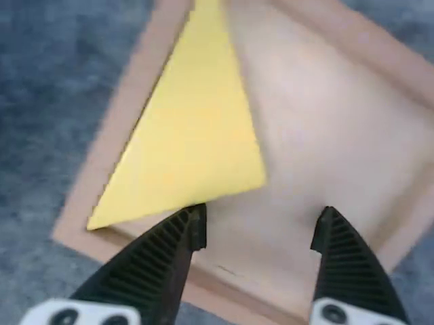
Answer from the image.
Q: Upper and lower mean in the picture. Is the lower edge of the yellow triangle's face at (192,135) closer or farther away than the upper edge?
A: farther away
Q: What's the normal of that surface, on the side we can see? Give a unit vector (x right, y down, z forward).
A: (0.00, 0.29, -0.96)
